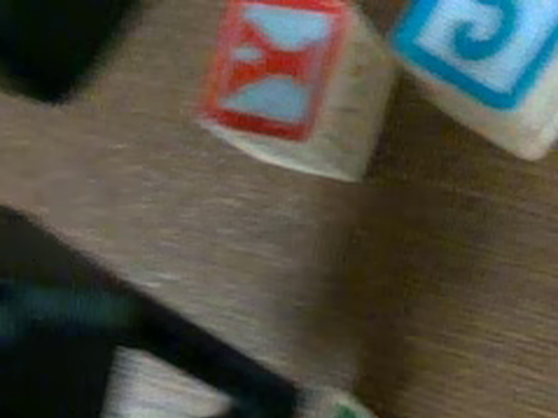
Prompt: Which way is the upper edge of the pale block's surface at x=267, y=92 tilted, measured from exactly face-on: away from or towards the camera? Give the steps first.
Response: Normal (right, down, forward): [-0.42, -0.22, -0.88]
Result: Away.

